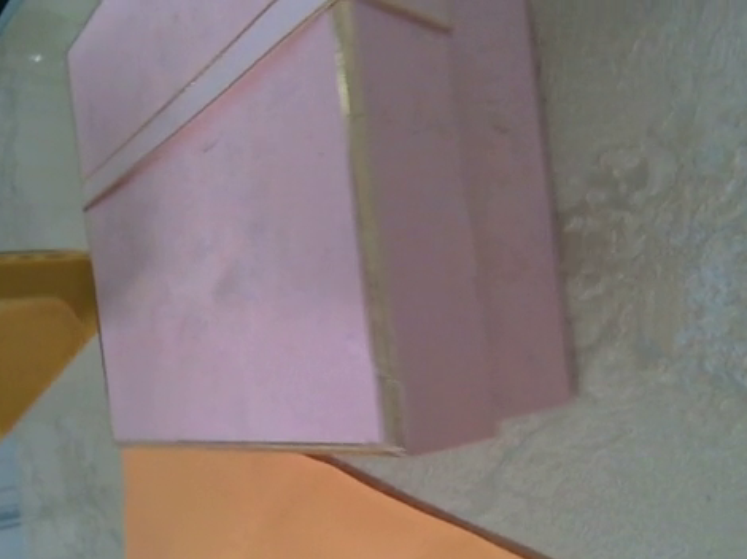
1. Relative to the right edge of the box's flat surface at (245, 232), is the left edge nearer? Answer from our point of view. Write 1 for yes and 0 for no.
0
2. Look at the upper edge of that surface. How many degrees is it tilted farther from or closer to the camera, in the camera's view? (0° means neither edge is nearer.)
Farther by 4°
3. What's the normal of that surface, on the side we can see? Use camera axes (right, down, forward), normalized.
(-0.71, 0.00, -0.71)
